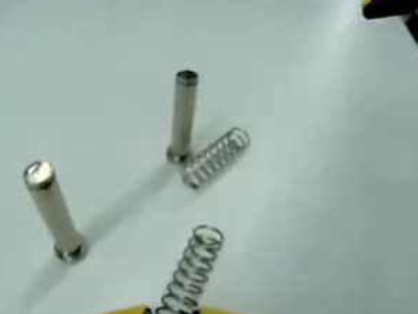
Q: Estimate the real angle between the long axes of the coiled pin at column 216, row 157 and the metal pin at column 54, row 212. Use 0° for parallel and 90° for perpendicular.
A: 89 deg
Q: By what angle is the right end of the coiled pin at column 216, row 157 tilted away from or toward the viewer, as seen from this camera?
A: 39 deg away
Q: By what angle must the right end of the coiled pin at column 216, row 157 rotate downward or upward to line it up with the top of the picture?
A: turn it 39 deg down
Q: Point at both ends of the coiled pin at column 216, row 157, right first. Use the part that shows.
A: column 246, row 132 and column 185, row 182
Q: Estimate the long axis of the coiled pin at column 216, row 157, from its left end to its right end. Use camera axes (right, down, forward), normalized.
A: (0.62, -0.49, 0.61)
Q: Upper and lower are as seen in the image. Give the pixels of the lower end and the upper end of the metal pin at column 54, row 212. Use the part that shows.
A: column 76, row 261 and column 34, row 162
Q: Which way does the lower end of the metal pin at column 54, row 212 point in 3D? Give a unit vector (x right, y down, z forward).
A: (-0.15, 0.70, 0.69)
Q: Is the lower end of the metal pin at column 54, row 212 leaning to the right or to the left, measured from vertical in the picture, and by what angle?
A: 23 deg right
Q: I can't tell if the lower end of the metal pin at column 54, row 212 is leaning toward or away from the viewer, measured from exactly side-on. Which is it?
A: away
